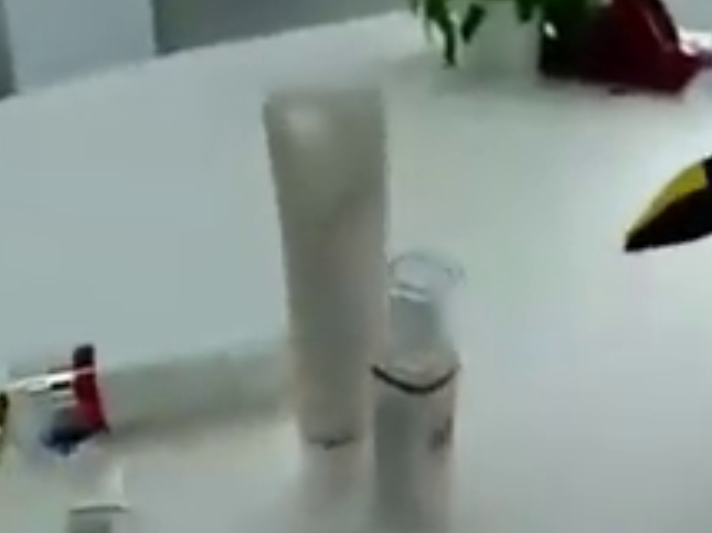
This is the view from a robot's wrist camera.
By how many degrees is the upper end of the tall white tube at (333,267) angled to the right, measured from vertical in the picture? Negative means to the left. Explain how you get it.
Ends: upper (329,89); lower (337,445)
Result: -1

